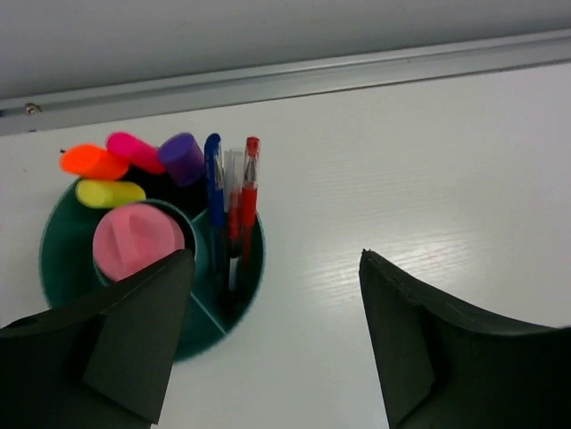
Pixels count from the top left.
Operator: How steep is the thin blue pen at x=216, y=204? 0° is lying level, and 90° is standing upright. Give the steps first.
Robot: Ends: lower x=219, y=274; upper x=213, y=133
Axis, upper to lower (right, down, forward): [-0.08, 0.80, 0.59]
Up: [0.11, -0.17, -0.98]
Result: 46 deg
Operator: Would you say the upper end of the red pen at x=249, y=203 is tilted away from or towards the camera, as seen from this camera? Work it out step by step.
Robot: Ends: upper x=253, y=136; lower x=245, y=268
Axis, lower to upper (right, down, forward): [0.11, -0.81, -0.58]
Result: Towards
